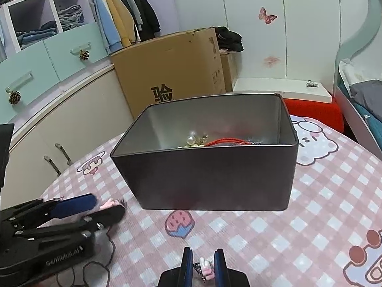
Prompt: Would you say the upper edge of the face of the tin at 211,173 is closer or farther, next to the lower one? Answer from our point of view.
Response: closer

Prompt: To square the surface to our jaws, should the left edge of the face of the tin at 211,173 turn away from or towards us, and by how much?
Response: turn it towards us by 9°

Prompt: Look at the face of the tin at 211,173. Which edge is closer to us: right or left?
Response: the right edge

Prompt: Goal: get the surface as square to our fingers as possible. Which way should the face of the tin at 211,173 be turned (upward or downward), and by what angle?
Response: turn it upward by 37°

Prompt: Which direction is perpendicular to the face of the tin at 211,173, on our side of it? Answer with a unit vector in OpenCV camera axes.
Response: (-0.19, 0.57, -0.80)

